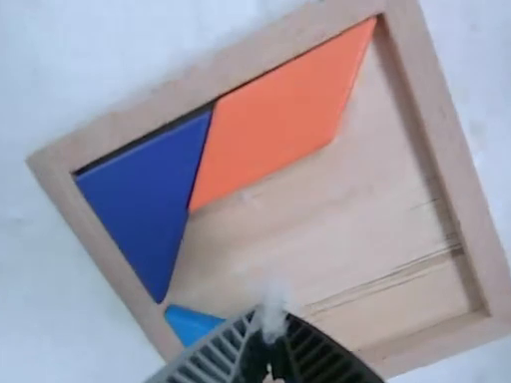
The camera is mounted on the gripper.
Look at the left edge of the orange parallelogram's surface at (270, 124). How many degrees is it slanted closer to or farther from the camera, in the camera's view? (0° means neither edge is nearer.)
0°

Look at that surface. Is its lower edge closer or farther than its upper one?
farther

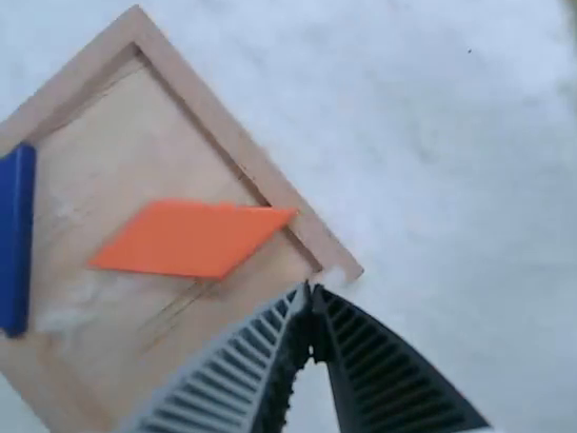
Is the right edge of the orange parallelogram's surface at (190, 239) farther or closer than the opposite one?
closer

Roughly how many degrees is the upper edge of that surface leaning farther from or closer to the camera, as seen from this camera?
closer by 7°

